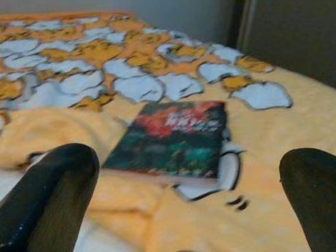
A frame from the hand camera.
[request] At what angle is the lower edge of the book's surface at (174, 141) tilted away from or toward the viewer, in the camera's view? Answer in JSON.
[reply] {"direction": "toward", "degrees": 59}
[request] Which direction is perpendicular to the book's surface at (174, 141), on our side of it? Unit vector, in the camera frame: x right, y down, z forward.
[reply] x=-0.06, y=-0.88, z=-0.47
